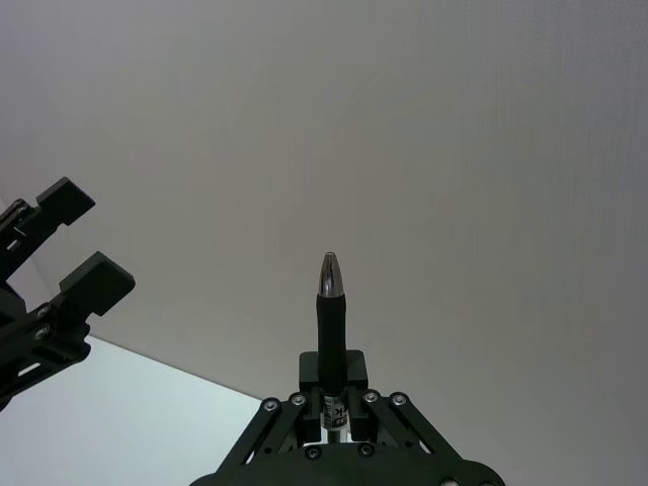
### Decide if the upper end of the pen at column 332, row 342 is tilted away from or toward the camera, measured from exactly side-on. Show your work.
Ends: upper column 329, row 252; lower column 335, row 442
Axis, lower to upper (right, down, forward): (-0.03, -0.98, -0.17)
Result: toward the camera

